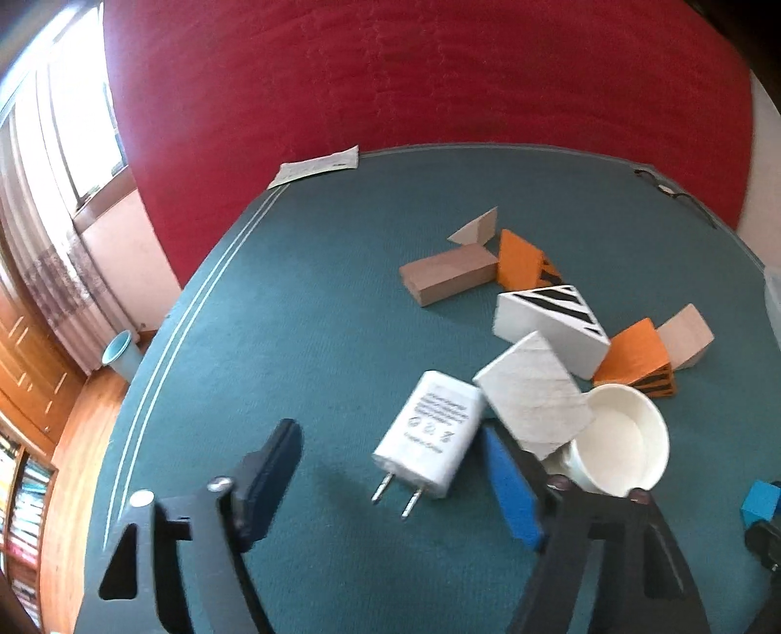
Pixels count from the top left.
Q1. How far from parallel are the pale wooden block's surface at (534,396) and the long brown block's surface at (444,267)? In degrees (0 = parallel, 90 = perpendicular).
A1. 36 degrees

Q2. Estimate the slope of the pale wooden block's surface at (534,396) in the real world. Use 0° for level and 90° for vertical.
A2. 38 degrees

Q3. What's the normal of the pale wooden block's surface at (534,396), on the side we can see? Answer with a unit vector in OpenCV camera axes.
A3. (-0.28, -0.12, -0.95)

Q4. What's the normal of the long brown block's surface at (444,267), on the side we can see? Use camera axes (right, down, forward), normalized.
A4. (-0.14, -0.68, -0.72)

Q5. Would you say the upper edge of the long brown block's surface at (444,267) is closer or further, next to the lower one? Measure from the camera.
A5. Further

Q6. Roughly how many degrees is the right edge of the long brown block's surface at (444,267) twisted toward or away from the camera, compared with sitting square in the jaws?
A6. 9 degrees toward the camera

